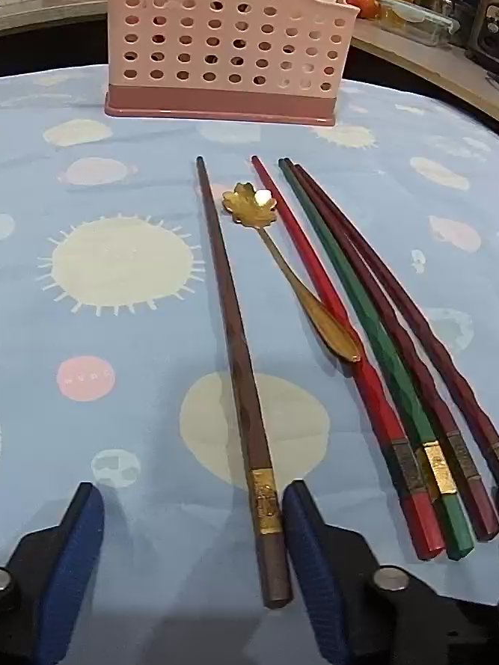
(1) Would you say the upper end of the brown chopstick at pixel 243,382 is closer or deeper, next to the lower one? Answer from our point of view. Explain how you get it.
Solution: Ends: upper 198,157; lower 279,608
Axis, lower to upper (right, down, forward): x=-0.16, y=-0.72, z=0.67
Result: deeper
